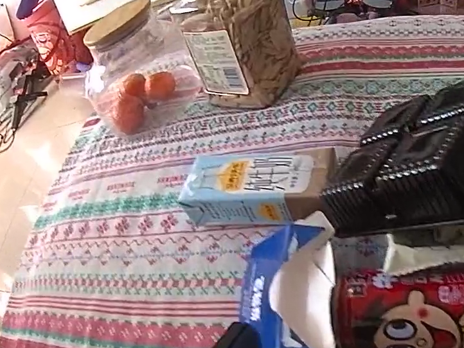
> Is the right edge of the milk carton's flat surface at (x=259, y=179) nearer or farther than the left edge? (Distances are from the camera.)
nearer
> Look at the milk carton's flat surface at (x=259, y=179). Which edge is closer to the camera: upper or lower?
lower
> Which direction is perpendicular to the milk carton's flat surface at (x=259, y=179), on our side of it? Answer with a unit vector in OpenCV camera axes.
x=-0.39, y=-0.62, z=-0.68
